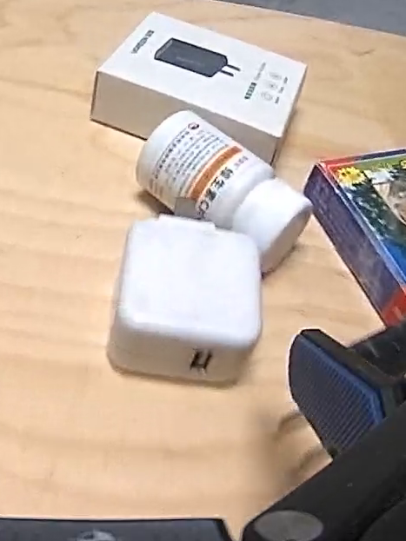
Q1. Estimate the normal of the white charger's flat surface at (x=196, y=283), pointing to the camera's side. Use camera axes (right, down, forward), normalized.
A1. (0.19, -0.54, -0.82)

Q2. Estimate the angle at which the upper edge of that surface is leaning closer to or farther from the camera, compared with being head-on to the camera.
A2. Farther from the camera by 32°.

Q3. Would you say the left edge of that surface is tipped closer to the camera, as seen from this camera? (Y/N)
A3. Y

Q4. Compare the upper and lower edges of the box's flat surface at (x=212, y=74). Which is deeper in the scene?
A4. The upper edge.

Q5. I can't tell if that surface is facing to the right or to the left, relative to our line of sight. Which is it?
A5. To the right.

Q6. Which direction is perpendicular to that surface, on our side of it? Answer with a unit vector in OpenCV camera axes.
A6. (0.21, -0.61, -0.76)

